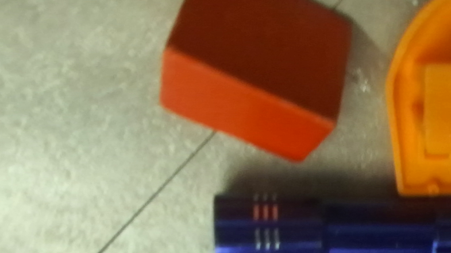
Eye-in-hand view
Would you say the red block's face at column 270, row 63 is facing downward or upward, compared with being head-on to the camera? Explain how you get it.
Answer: Normal (right, down, forward): [0.25, -0.66, -0.70]
Result: Upward.
